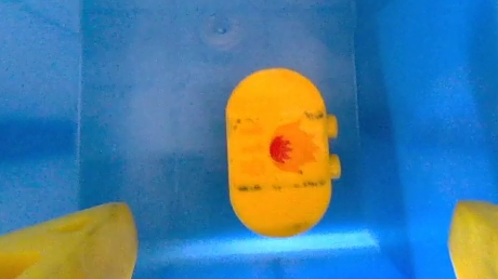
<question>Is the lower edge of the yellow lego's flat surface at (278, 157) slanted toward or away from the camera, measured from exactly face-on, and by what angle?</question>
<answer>away from the camera by 4°</answer>
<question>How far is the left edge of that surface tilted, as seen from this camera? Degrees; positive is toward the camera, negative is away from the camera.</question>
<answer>4</answer>
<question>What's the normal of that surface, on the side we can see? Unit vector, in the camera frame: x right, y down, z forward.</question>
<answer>[0.00, 0.03, -1.00]</answer>
